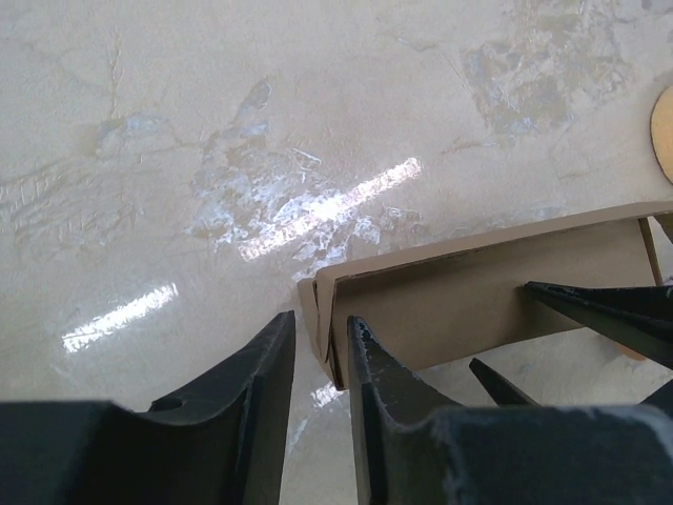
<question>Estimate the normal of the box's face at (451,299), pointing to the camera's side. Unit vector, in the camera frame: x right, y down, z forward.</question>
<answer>[0.15, -0.12, -0.98]</answer>
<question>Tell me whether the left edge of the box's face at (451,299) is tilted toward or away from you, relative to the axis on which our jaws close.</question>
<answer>Toward me.</answer>
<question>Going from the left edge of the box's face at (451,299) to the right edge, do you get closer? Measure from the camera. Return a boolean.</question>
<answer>False</answer>
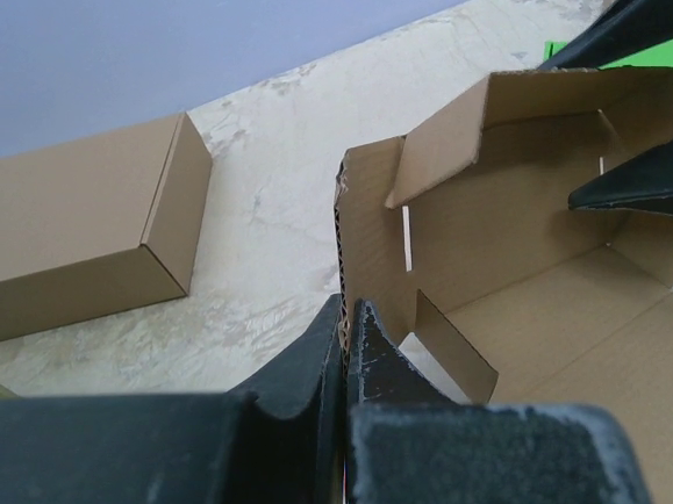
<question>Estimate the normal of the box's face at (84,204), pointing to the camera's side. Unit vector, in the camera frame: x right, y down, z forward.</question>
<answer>[-0.24, -0.65, -0.72]</answer>
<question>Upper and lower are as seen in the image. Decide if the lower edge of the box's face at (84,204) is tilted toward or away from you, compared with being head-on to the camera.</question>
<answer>Toward me.</answer>
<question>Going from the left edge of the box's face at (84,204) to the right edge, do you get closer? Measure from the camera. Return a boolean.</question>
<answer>True</answer>
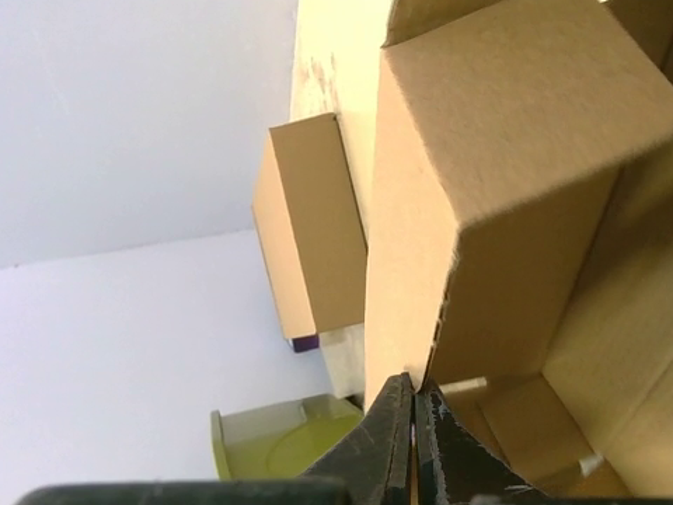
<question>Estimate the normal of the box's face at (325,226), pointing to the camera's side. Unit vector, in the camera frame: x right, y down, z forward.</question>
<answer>[0.20, -0.17, -0.96]</answer>
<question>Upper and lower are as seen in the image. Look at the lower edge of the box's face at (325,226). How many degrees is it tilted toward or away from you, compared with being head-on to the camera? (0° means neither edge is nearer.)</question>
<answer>13° toward me.</answer>
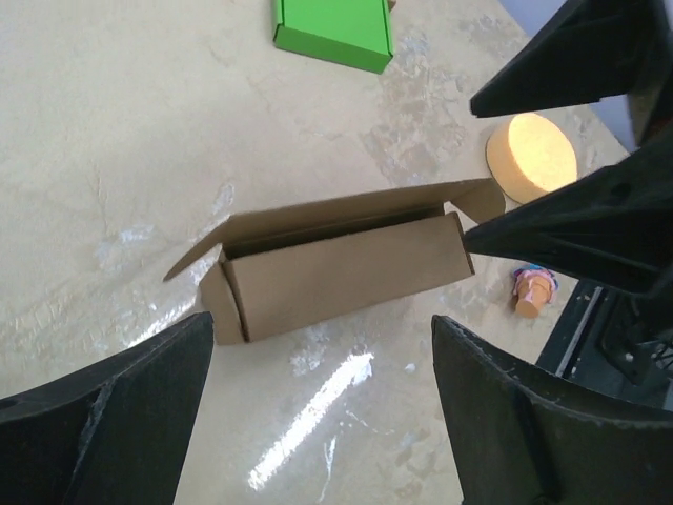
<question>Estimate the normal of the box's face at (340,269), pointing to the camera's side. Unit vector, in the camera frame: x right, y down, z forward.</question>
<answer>[0.46, -0.09, -0.88]</answer>
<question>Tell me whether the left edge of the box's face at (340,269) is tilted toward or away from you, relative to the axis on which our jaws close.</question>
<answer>Toward me.</answer>
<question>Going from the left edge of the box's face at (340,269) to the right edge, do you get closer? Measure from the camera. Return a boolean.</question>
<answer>False</answer>
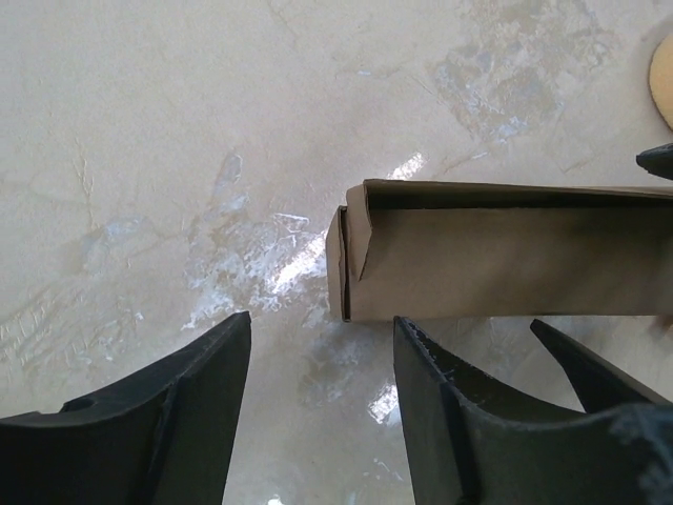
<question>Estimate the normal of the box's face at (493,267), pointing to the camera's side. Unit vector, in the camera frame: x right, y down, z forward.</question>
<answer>[0.05, 0.00, -1.00]</answer>
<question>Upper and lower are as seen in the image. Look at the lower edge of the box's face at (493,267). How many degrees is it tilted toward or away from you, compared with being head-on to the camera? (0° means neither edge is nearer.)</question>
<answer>2° away from me.</answer>
